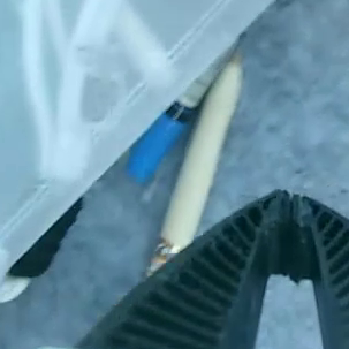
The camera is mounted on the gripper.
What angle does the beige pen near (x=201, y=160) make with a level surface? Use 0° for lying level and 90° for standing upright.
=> 0 degrees.
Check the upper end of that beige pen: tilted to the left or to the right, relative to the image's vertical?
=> Right.
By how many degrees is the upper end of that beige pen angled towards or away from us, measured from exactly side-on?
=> Towards by 4 degrees.
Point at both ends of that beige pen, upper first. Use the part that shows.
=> (x=238, y=53) and (x=162, y=276)
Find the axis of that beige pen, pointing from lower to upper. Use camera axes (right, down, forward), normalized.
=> [0.30, -0.95, -0.11]
